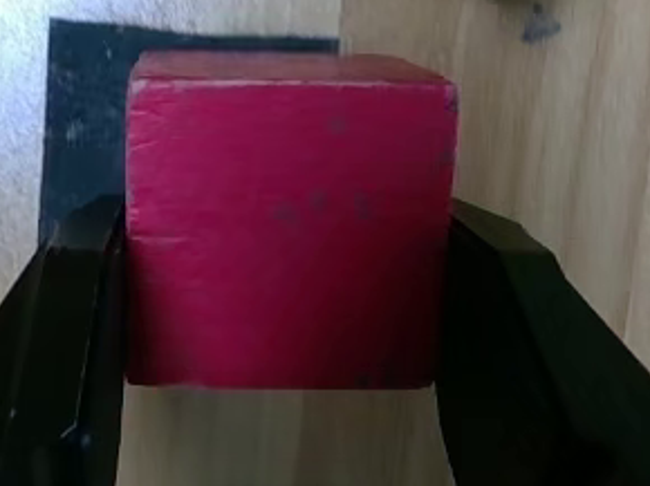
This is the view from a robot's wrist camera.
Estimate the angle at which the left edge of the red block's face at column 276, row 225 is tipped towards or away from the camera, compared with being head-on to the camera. 6° towards.
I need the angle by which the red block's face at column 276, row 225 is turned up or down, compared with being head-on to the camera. 16° down.
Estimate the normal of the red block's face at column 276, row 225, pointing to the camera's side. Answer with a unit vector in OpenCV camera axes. x=0.15, y=0.29, z=-0.95
